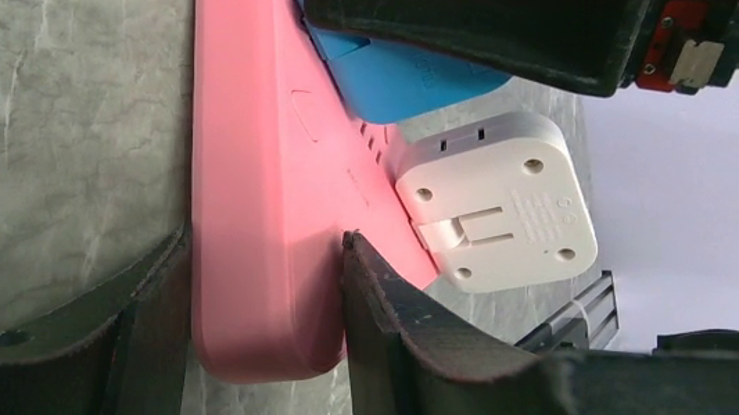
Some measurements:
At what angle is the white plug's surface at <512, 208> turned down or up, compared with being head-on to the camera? 41° down
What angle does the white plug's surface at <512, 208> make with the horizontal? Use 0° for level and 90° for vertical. 80°
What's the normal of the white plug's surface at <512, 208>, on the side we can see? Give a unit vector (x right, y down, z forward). [-0.20, 0.65, -0.73]
